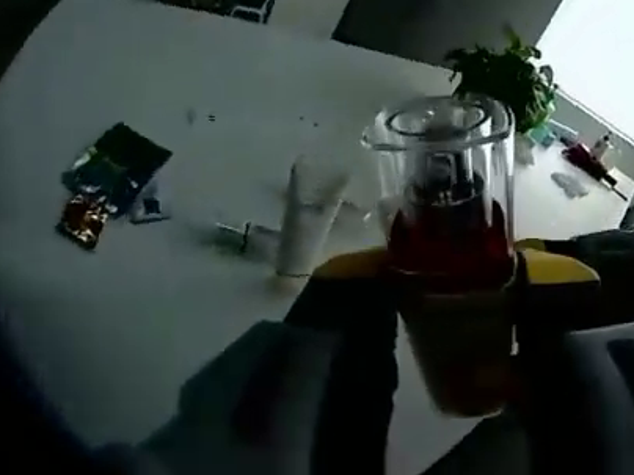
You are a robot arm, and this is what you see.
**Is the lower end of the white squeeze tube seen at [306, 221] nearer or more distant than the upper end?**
more distant

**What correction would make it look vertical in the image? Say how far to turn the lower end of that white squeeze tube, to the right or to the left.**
turn it 16 degrees to the right

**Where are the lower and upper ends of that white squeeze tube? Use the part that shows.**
[292, 280] and [324, 163]

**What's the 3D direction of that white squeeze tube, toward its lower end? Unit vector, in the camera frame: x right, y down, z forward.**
[-0.22, 0.66, 0.72]

